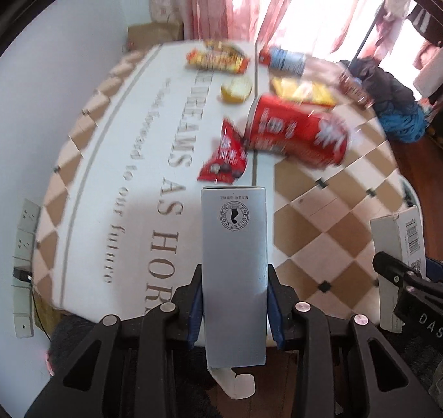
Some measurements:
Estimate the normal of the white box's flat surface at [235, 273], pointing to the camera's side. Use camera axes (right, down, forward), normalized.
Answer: [-0.03, -0.18, -0.98]
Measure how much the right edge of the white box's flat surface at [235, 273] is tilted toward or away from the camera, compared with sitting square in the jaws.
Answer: 1 deg away
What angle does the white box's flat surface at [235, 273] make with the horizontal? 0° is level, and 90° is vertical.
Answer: 9 deg
